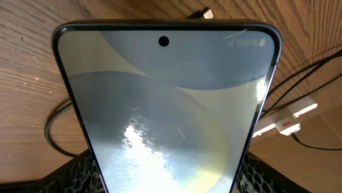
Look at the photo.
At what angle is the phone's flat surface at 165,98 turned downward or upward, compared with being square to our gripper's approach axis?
5 degrees down.

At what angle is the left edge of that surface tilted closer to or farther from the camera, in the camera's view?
4 degrees farther.

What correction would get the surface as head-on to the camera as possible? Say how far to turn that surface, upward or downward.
Turn it 31 degrees up.

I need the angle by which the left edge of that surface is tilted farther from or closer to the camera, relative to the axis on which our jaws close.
2 degrees farther.

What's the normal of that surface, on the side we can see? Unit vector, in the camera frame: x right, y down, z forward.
[-0.04, 0.51, -0.86]

